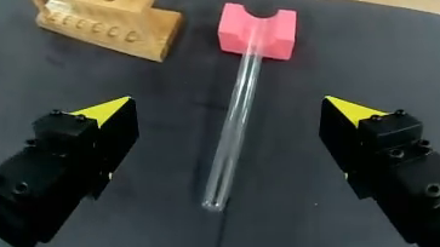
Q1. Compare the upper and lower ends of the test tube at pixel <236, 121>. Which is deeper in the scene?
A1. upper

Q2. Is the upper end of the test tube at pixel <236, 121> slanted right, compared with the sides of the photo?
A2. yes

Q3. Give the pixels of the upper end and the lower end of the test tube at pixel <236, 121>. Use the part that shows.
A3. <258, 29> and <211, 211>

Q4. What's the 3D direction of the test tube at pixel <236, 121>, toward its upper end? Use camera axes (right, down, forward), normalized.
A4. x=0.26, y=-0.94, z=0.22

